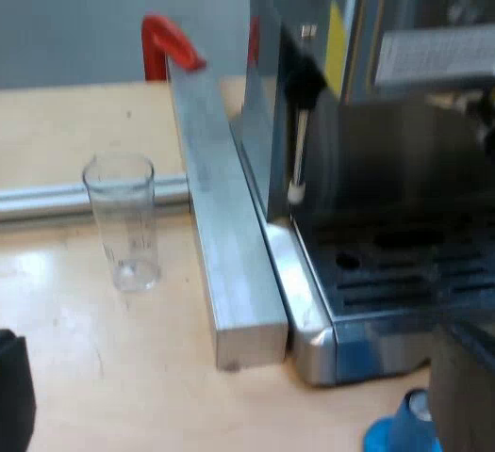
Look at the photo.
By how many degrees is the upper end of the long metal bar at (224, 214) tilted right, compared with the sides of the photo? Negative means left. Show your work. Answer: Ends: upper (185, 57); lower (262, 365)
Result: -14
